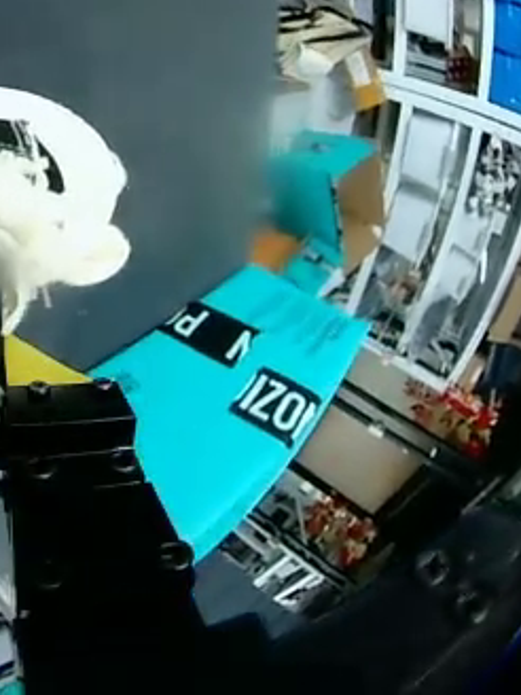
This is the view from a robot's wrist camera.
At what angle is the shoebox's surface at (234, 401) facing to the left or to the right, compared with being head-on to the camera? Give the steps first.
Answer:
Normal (right, down, forward): (0.24, -0.71, -0.66)
Result: 17° to the right
